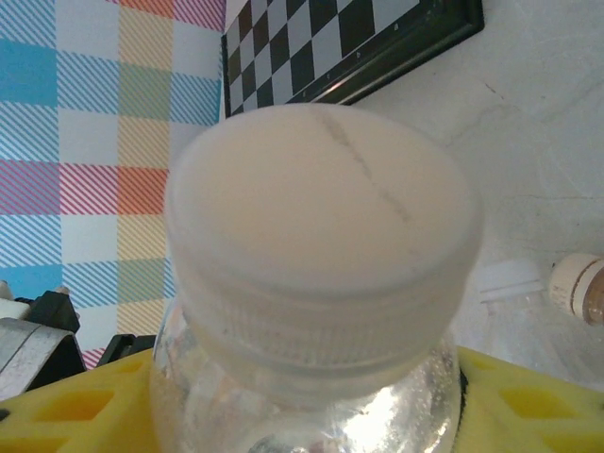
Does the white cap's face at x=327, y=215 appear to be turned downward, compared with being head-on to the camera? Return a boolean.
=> False
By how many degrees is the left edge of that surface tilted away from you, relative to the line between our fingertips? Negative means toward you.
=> -4
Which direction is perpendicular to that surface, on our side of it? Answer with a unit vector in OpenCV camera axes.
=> x=0.07, y=-0.60, z=-0.80
